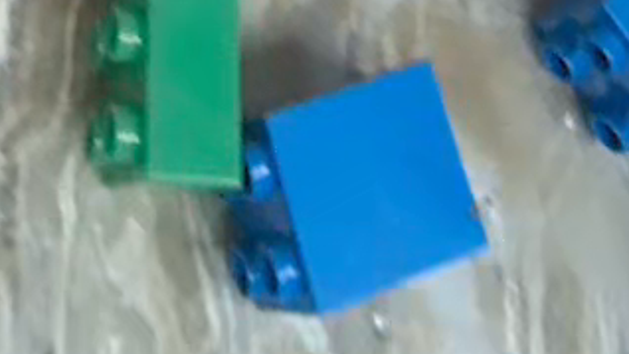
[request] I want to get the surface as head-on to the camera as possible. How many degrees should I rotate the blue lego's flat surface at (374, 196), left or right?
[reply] Turn it left by 24 degrees.
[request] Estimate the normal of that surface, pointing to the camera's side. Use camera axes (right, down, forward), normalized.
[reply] [0.38, -0.05, -0.92]
